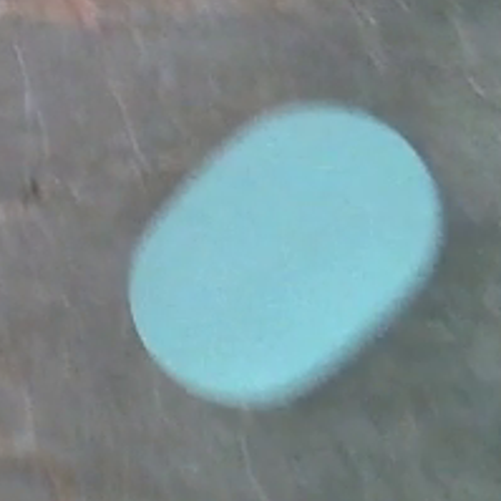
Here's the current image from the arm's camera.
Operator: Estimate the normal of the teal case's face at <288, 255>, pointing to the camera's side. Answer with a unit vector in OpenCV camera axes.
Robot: x=-0.14, y=0.02, z=-0.99
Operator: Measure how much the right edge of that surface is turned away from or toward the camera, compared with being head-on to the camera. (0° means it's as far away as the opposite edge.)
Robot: toward by 6°
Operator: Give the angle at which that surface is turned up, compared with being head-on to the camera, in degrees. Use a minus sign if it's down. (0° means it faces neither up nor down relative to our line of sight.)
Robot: -1
